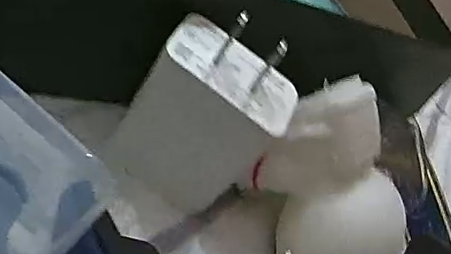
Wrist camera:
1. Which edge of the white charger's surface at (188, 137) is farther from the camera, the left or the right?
The left edge.
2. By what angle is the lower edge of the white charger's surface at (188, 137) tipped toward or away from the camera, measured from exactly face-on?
Away from the camera by 41 degrees.
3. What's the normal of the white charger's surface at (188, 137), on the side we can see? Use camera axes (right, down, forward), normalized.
x=-0.29, y=0.60, z=-0.74
